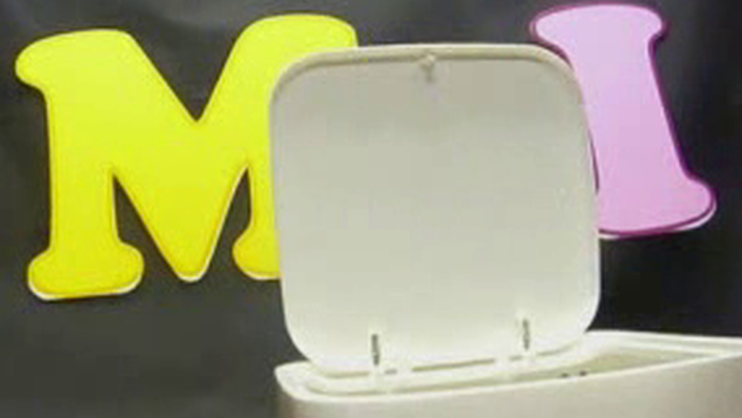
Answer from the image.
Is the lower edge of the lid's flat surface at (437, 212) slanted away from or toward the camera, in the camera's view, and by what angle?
toward the camera by 1 deg

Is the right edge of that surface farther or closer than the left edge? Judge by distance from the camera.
farther

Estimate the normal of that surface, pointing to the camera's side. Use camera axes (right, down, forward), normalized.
x=0.19, y=-0.02, z=-0.98

